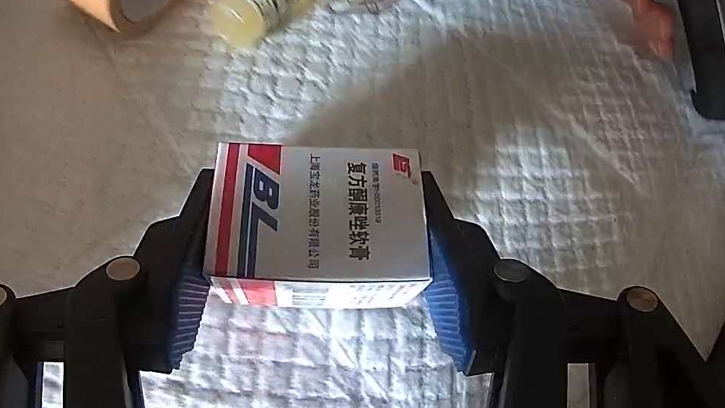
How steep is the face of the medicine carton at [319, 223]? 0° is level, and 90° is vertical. 4 deg.
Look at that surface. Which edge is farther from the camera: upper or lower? Upper.
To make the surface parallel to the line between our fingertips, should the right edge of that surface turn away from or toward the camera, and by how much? Turn it 2 deg toward the camera.
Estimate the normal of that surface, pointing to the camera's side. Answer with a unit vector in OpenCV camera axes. [0.15, -0.34, -0.93]
